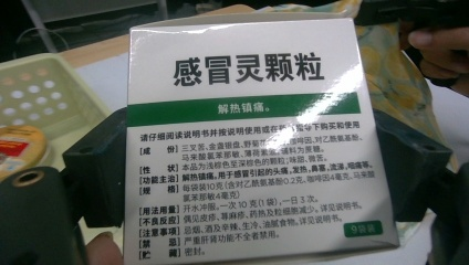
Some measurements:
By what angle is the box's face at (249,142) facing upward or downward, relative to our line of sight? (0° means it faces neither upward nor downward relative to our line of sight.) 12° up
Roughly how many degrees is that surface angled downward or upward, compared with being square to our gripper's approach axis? 32° up
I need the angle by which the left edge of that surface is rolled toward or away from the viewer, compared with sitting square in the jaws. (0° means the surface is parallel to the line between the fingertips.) 2° toward
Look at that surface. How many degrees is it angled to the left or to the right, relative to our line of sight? 5° right
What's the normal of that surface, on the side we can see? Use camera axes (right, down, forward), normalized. (0.03, -0.25, -0.97)
